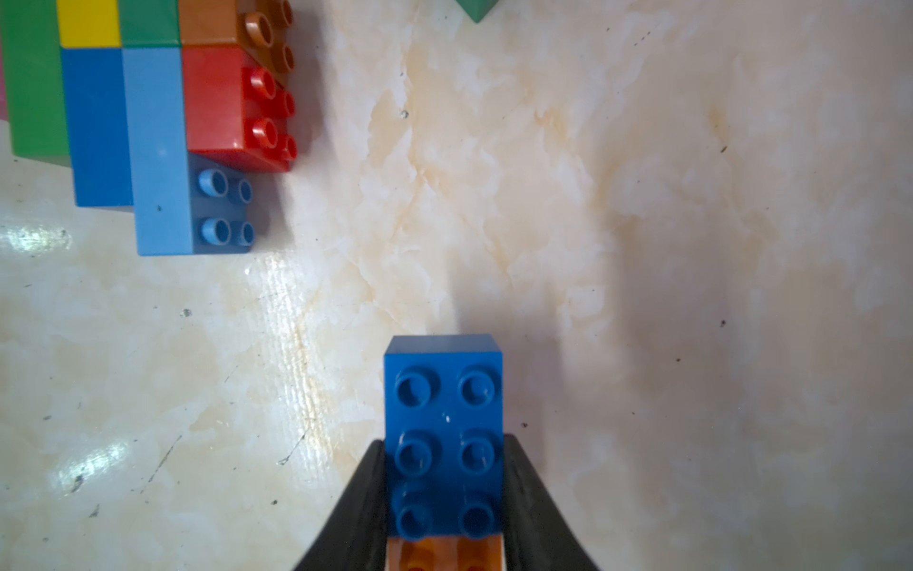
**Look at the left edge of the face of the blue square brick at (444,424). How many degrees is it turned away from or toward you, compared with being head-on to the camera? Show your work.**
Normal (right, down, forward): [0.06, -0.03, -1.00]
Result: 1 deg toward

